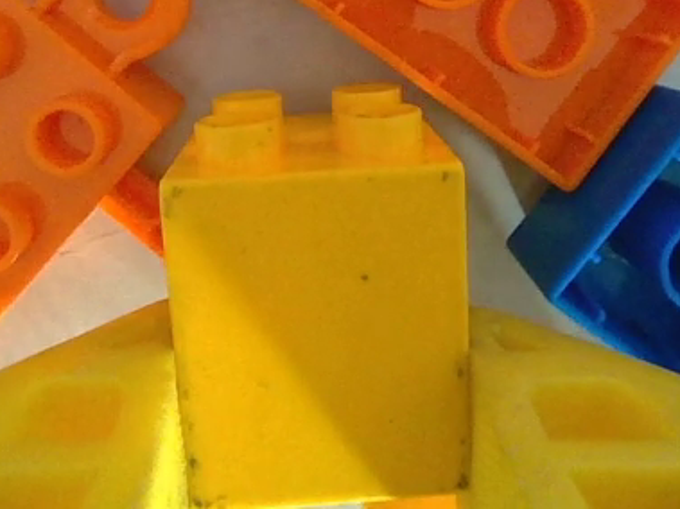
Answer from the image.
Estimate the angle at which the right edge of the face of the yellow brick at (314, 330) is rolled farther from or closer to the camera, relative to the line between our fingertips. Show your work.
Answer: Normal (right, down, forward): x=0.06, y=0.32, z=-0.95
Line between the fingertips: x=1.00, y=-0.01, z=0.02
Result: Farther by 2 deg.
